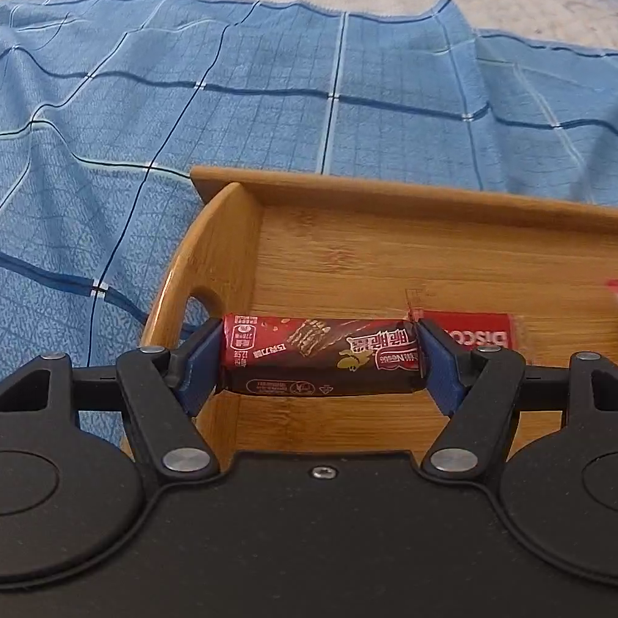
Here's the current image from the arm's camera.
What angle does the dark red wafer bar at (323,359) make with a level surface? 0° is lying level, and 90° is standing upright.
2 degrees
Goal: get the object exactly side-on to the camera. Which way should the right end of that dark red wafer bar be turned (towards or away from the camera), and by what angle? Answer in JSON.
{"turn": "towards", "degrees": 2}
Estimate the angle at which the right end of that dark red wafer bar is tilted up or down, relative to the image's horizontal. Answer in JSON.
{"direction": "down", "degrees": 2}
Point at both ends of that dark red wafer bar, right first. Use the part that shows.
(427,361) and (219,352)
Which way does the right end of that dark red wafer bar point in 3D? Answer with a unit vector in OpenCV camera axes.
[1.00, 0.05, 0.00]
